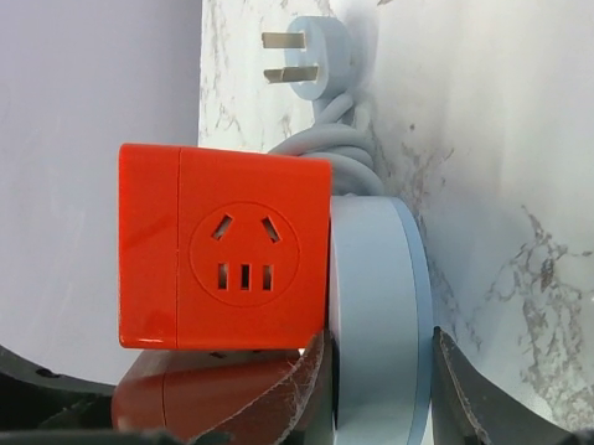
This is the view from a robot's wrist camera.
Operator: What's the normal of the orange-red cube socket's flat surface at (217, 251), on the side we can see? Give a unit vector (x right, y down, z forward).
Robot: x=0.05, y=0.08, z=-1.00
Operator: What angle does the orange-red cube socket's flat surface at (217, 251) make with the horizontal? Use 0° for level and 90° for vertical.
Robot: 67 degrees
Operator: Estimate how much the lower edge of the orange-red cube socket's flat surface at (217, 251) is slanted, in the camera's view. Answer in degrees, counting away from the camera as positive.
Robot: 8
